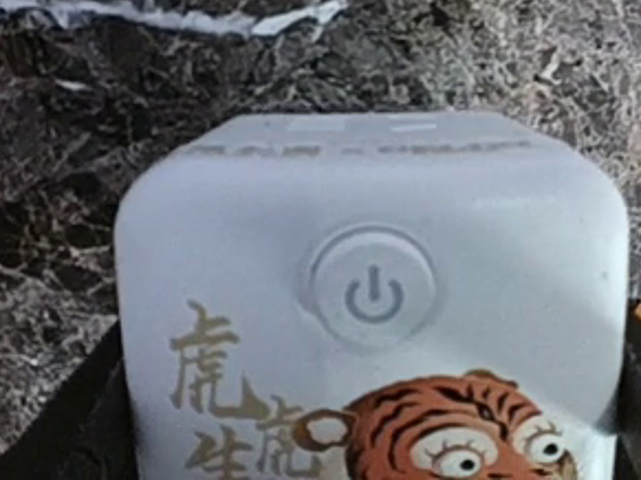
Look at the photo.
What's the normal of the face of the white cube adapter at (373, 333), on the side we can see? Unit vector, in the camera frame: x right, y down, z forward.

(-0.04, 0.26, -0.96)

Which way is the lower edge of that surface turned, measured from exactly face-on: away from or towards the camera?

Away from the camera

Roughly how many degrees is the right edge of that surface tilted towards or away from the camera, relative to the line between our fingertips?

2 degrees away from the camera

